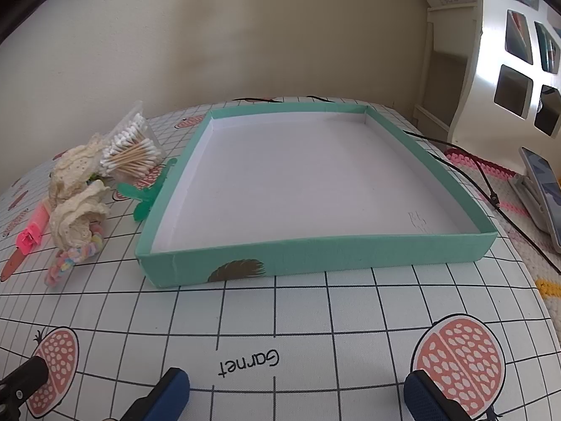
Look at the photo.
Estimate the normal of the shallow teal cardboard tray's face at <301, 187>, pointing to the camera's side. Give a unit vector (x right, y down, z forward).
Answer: x=-0.04, y=-0.79, z=-0.61
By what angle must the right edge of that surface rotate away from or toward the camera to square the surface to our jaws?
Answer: 0°
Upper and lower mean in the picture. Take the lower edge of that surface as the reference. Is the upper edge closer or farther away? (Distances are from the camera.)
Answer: farther away
